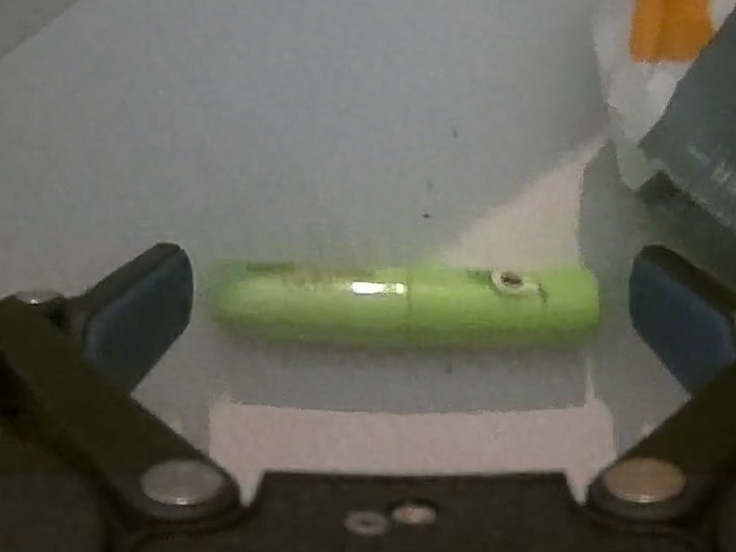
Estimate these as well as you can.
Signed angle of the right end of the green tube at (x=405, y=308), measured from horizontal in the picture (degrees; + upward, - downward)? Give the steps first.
Ends: right (x=598, y=307); left (x=213, y=299)
Result: -1

